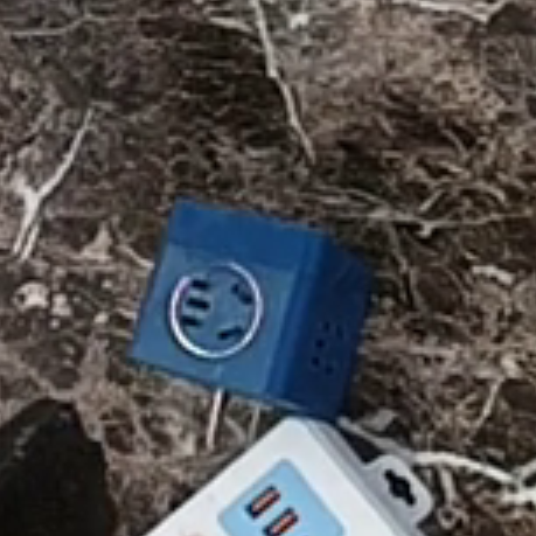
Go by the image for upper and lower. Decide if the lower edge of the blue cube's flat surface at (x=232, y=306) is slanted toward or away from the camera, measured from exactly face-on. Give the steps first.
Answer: Normal (right, down, forward): (-0.38, -0.27, -0.89)
Result: toward
